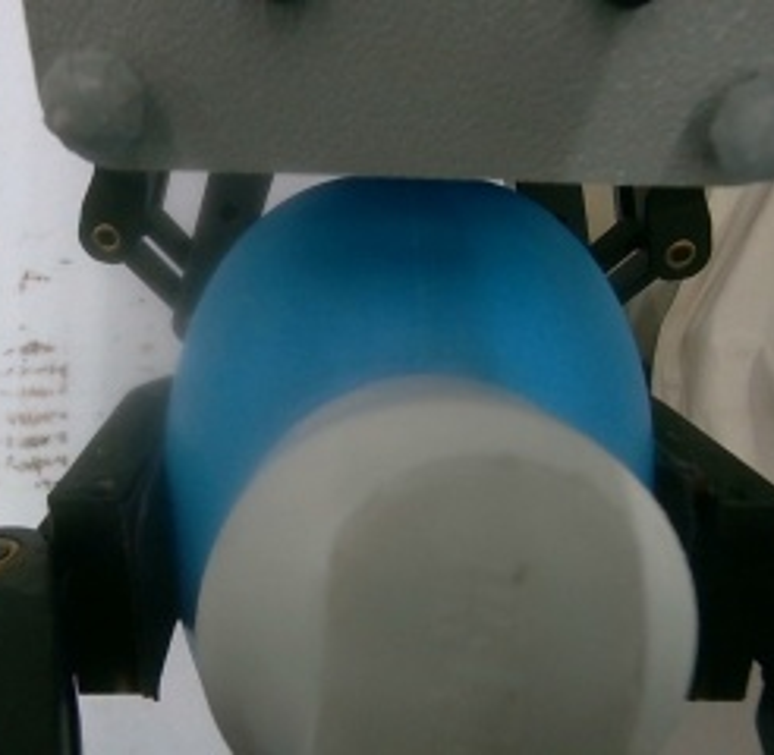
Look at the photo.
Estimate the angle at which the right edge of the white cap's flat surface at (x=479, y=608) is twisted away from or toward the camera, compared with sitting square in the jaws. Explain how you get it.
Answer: Normal (right, down, forward): (0.12, 0.06, -0.99)
Line between the fingertips: (1.00, 0.01, 0.10)
Result: Away from the camera by 1°
